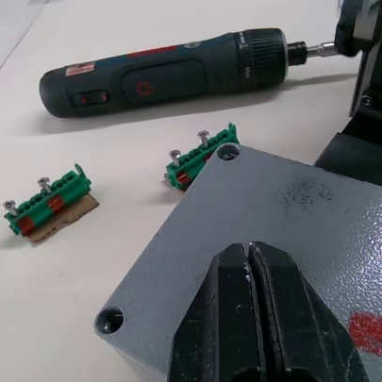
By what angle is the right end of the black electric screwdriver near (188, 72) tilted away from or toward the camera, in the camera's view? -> 2° toward
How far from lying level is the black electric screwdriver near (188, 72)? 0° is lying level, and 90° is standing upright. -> 1°
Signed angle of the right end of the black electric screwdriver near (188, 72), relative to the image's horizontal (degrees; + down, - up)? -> -11
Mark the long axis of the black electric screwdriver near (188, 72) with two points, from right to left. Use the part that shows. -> (335, 43) and (42, 101)
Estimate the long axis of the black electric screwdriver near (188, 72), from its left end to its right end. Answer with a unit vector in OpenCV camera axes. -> (0.98, -0.18, -0.09)
